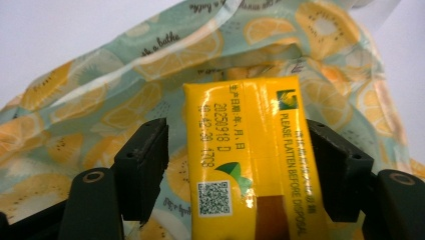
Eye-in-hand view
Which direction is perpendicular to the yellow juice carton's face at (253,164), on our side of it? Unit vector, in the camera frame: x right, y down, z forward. (0.01, -0.24, -0.97)
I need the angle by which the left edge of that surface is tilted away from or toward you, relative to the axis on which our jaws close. 0°
